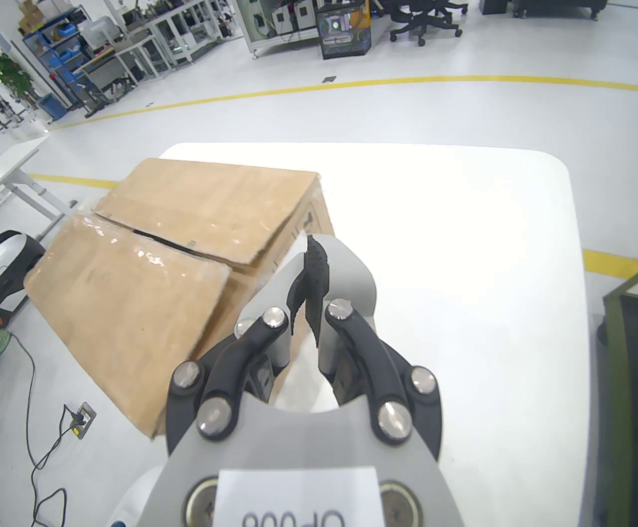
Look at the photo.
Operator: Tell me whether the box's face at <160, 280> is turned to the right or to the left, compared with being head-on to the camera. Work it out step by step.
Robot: Normal (right, down, forward): (-0.23, -0.51, -0.83)
Result: Left
